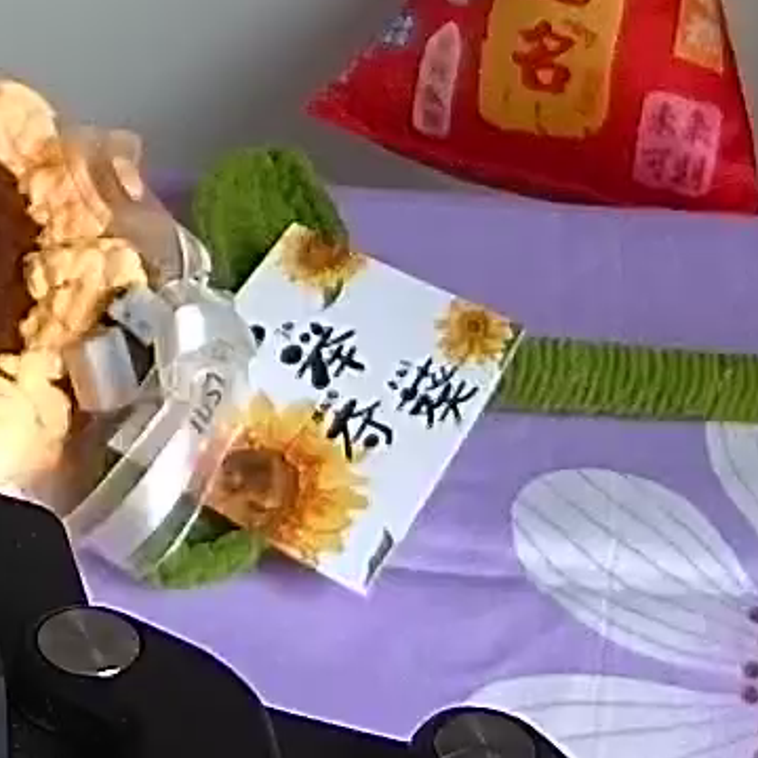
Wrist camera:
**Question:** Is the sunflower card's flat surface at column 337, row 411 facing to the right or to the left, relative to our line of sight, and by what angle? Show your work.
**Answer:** Normal (right, down, forward): (0.14, -0.58, -0.80)
Result: 9° right

